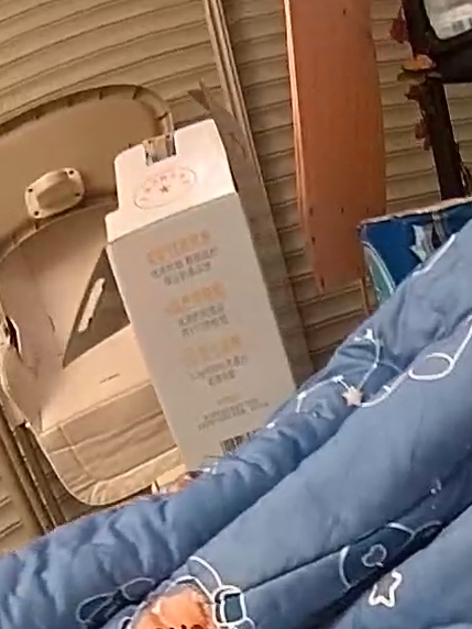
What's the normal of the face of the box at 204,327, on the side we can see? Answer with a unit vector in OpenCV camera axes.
x=-0.10, y=0.13, z=-0.99
